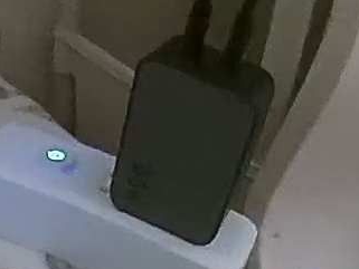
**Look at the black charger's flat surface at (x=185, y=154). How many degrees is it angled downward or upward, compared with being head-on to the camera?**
25° down

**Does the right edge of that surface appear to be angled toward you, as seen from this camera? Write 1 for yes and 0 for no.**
1

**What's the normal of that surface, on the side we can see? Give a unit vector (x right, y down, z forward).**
x=-0.27, y=0.38, z=-0.88

